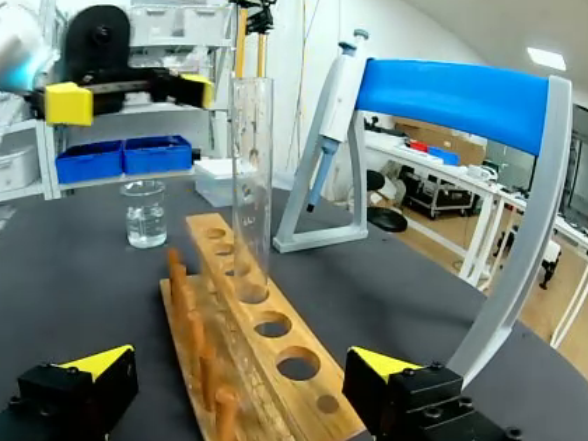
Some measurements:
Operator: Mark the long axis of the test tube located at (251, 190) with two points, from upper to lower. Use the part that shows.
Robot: (252, 78) and (250, 303)
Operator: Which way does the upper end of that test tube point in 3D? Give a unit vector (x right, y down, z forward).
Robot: [0.07, -0.91, -0.41]
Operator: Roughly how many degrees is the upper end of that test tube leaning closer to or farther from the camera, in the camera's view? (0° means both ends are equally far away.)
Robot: 22° closer.
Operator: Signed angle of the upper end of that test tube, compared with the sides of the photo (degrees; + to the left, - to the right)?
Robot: 0
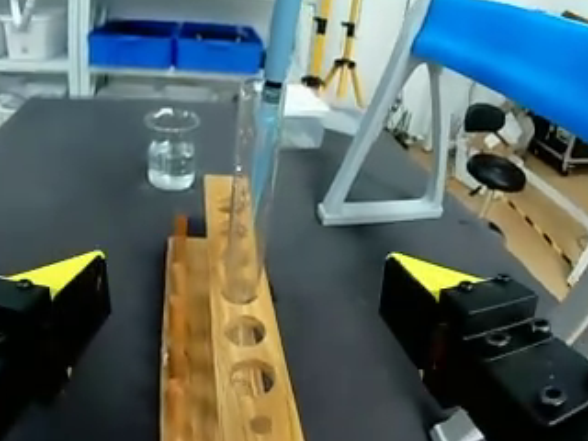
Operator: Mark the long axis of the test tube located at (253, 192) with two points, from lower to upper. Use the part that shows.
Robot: (240, 304) and (266, 80)
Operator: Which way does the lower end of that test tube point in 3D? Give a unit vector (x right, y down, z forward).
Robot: [-0.14, 0.84, 0.53]
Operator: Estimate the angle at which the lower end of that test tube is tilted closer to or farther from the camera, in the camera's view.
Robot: 31° farther.
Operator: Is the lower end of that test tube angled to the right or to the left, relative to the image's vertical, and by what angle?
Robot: 7° left.
